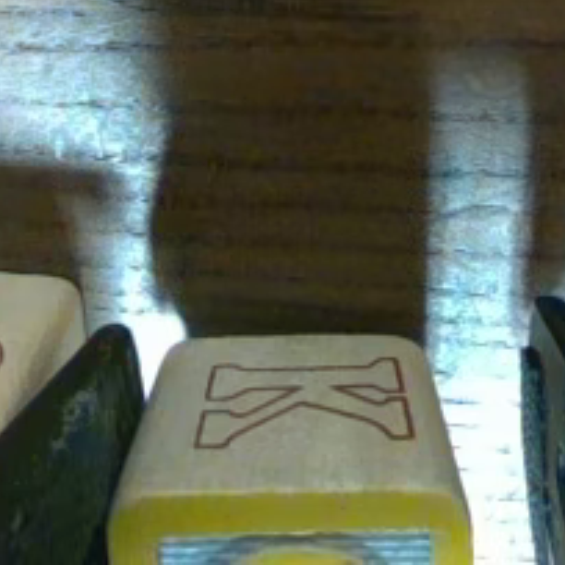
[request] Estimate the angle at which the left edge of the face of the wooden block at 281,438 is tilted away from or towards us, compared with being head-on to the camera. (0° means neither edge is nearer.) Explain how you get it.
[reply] Normal (right, down, forward): [-0.05, -0.87, -0.50]
Result: Away from us by 4 degrees
